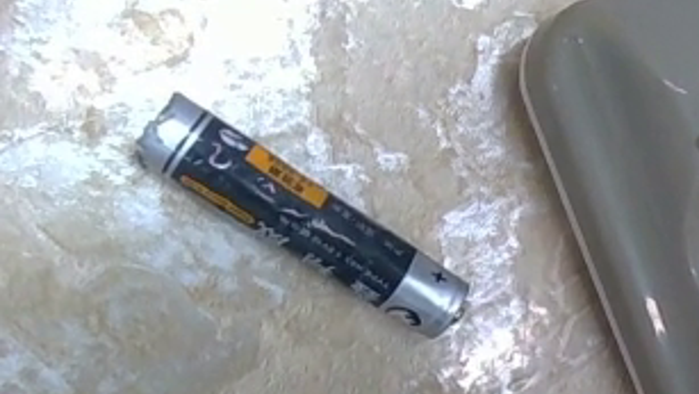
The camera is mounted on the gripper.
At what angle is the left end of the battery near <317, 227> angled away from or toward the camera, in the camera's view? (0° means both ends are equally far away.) 6 deg toward the camera
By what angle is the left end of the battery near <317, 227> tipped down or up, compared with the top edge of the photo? 32 deg up
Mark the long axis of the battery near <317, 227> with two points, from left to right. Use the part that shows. <149, 122> and <459, 317>
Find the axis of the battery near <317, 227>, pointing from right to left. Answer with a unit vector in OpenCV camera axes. [-0.82, -0.55, -0.11]
